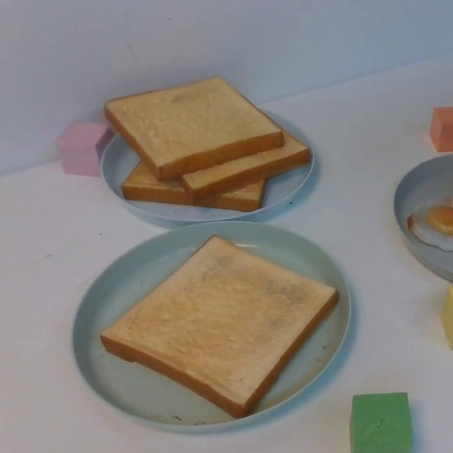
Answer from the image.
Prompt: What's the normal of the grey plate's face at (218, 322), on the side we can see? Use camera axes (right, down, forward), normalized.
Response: [-0.08, -0.74, -0.67]

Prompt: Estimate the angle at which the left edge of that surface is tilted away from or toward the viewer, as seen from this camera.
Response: away by 8 degrees

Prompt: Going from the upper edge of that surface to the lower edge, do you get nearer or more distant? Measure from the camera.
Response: nearer

